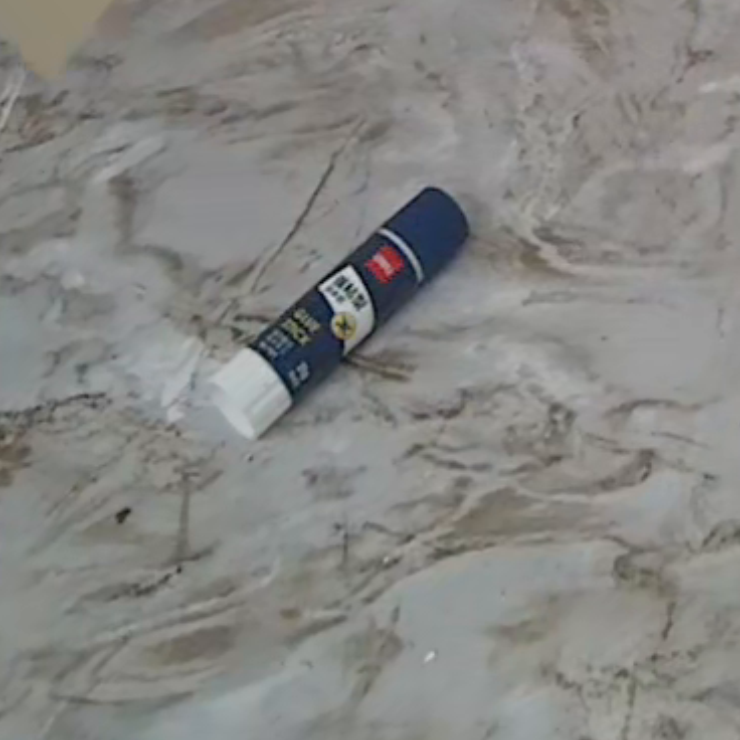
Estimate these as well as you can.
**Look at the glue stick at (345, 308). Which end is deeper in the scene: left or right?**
The right end.

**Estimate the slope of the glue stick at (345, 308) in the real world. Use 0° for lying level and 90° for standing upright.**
0 degrees.

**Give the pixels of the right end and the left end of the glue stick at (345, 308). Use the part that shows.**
(459, 204) and (220, 423)

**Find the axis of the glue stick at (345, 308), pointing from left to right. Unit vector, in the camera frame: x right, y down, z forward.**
x=0.71, y=-0.64, z=0.29

